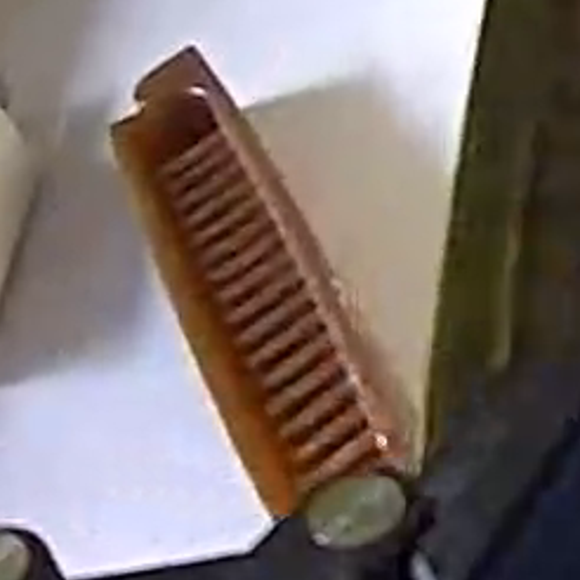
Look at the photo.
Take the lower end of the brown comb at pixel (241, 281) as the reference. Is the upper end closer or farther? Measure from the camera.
Farther.

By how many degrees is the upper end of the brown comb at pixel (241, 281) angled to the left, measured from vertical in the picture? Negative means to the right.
24

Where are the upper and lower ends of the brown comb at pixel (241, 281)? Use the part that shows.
(152, 63) and (347, 492)

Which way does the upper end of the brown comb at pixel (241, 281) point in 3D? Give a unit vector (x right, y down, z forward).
x=-0.30, y=-0.59, z=0.75

